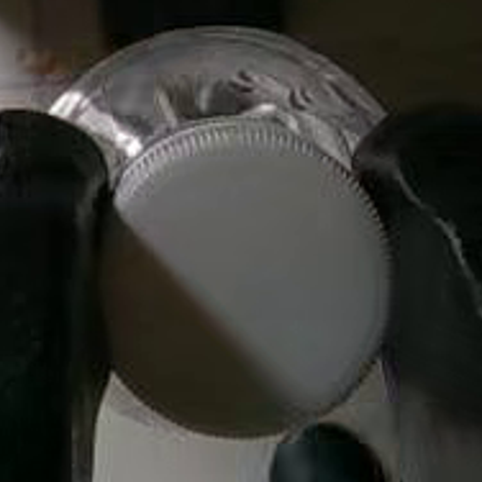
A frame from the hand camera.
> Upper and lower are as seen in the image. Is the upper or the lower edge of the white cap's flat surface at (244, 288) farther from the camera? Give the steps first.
Normal (right, down, forward): x=-0.02, y=0.22, z=-0.98
Result: lower
